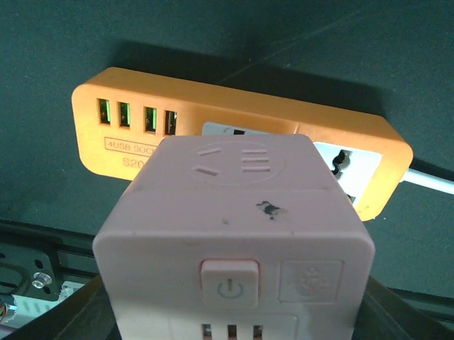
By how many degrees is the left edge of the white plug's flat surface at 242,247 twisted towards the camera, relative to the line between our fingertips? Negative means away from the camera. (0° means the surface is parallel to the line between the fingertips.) 0
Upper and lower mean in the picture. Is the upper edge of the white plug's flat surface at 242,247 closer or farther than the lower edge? closer
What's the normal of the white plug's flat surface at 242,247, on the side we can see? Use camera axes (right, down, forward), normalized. [-0.01, 0.40, -0.91]
